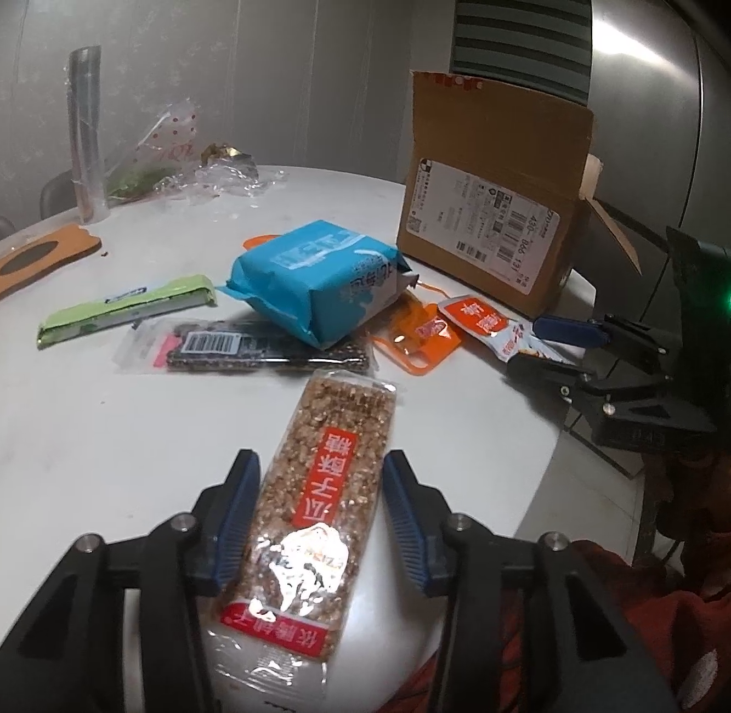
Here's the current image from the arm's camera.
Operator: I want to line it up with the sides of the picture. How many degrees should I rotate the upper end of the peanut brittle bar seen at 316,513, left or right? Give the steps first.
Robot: Ends: upper 351,373; lower 279,650
Result: Turn it left by 15 deg.
